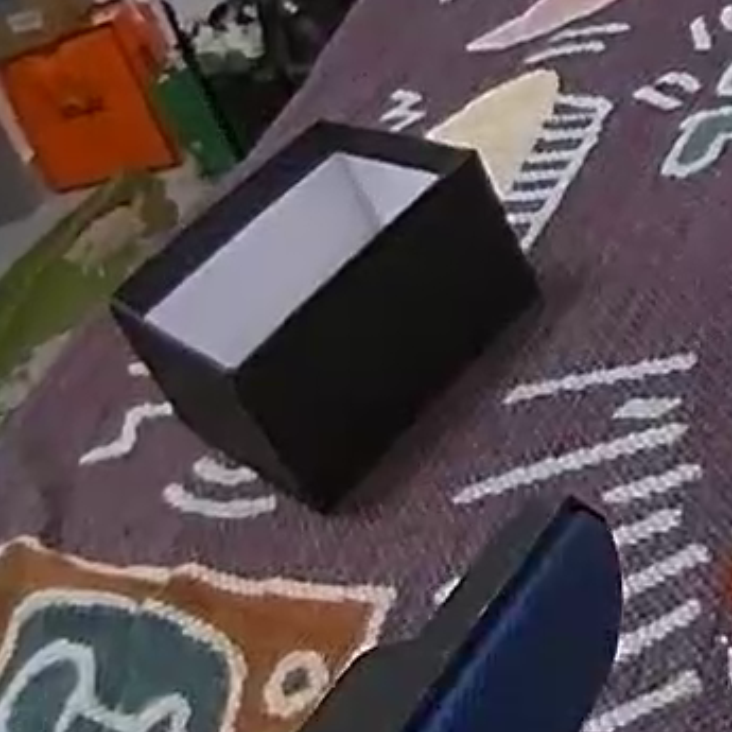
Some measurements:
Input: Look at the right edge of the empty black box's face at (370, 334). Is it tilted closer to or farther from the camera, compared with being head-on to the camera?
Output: Farther.
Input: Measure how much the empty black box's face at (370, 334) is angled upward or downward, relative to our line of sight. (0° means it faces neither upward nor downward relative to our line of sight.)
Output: Down by 14°.
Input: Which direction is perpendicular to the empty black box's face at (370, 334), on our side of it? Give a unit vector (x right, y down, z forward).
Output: [0.55, 0.22, -0.80]
